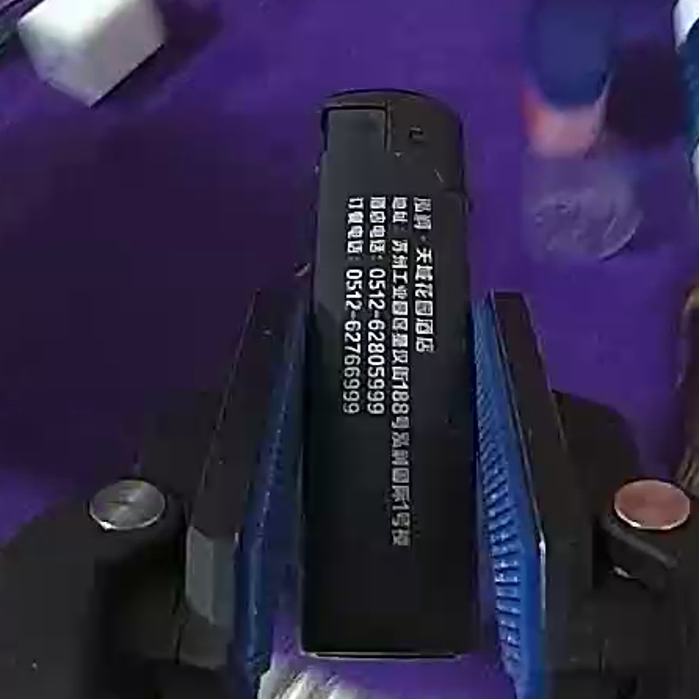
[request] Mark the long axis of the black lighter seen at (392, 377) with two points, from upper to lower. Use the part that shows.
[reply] (398, 91) and (386, 660)
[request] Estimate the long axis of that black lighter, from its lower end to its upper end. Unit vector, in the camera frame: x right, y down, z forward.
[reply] x=0.04, y=-0.94, z=0.34
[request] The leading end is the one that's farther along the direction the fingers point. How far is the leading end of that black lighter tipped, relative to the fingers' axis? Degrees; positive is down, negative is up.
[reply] -39
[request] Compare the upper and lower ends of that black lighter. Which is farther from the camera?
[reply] the upper end
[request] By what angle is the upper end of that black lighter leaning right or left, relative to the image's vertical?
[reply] right by 1°
